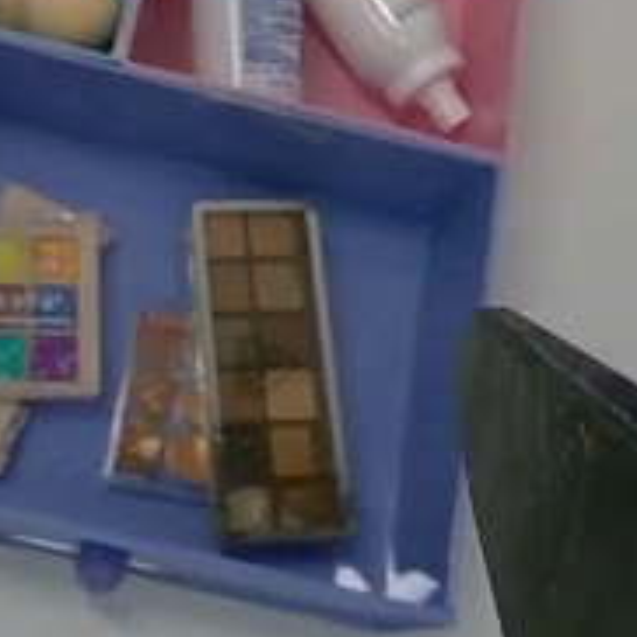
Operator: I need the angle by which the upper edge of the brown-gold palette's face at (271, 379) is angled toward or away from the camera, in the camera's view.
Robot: Away from the camera by 12 degrees
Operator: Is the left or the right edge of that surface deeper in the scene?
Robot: The right edge
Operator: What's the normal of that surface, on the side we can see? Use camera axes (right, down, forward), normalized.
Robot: [0.29, -0.25, -0.93]
